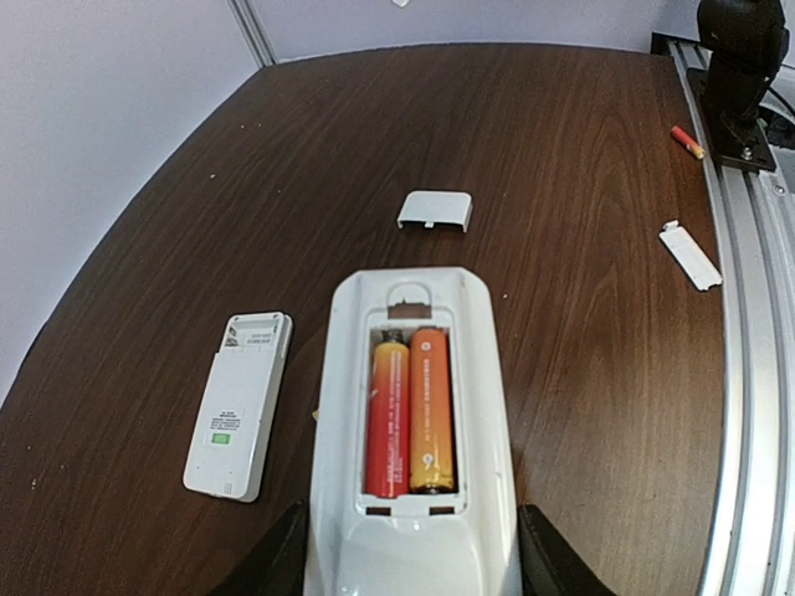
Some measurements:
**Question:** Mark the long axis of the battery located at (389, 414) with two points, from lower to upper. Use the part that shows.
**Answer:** (387, 497) and (392, 330)

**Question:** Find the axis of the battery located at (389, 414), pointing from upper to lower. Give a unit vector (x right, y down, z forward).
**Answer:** x=-0.02, y=0.76, z=-0.65

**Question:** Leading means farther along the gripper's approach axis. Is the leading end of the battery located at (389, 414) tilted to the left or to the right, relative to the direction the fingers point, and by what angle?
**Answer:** 0°

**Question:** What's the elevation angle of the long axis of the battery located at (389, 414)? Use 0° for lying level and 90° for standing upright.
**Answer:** 5°

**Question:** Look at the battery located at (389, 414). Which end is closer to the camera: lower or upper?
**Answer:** The lower end

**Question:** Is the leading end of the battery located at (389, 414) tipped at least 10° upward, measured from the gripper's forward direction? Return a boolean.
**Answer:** True

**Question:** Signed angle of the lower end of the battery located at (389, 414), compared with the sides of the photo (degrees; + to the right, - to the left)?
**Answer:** -2

